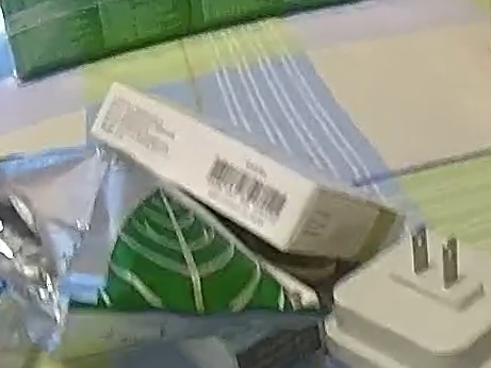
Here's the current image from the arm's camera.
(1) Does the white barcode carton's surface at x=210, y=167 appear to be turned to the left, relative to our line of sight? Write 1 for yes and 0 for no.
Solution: 1
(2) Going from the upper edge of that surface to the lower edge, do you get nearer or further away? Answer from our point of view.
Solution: nearer
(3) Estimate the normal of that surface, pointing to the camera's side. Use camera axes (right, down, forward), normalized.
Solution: [-0.56, -0.25, -0.79]
